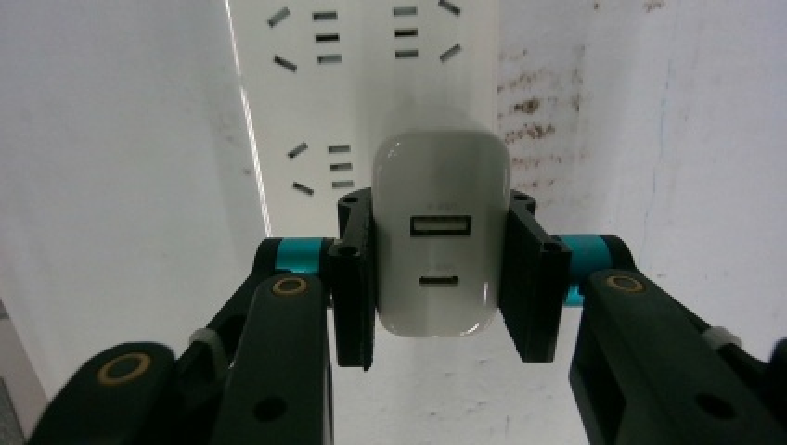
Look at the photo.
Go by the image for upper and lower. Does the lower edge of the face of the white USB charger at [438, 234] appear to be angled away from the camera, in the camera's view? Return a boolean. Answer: true
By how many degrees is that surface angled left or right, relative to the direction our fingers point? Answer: 2 degrees left
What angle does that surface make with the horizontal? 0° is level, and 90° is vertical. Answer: 6 degrees
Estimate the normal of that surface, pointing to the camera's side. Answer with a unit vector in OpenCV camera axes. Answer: x=-0.02, y=0.29, z=-0.96
